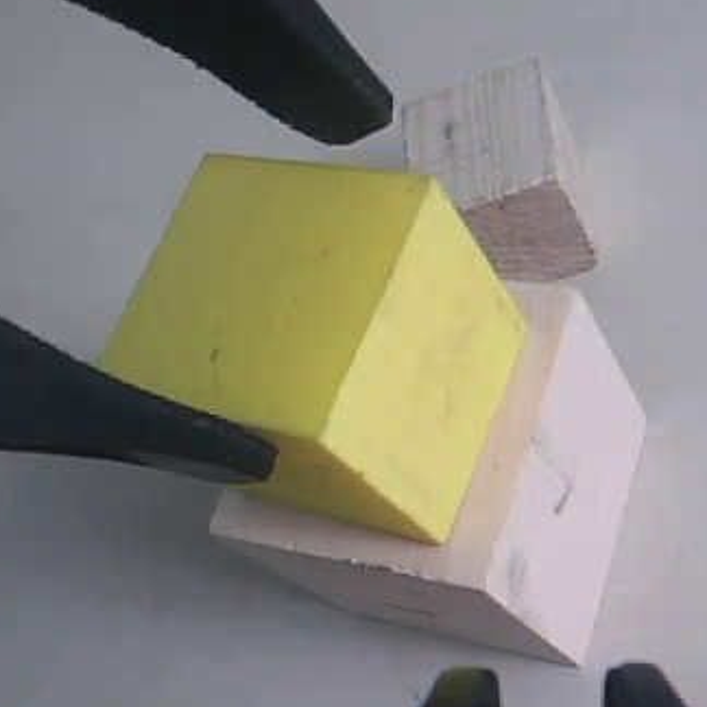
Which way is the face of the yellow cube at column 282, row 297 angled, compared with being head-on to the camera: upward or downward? up
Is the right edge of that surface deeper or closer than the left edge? closer
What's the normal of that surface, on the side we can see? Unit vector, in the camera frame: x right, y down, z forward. [-0.46, -0.47, -0.75]
